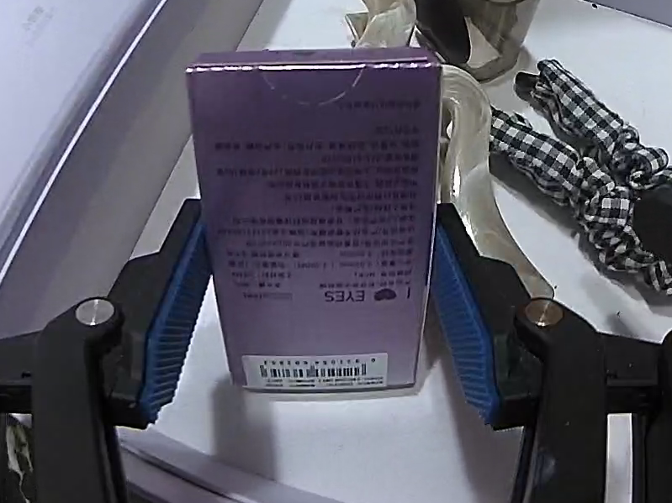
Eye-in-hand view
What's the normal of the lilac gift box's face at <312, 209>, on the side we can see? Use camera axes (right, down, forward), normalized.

[0.03, 0.56, -0.83]

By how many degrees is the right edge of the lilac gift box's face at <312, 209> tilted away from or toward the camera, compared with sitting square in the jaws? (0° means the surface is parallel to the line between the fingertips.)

toward the camera by 1 degree

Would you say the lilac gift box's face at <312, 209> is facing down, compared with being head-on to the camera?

yes

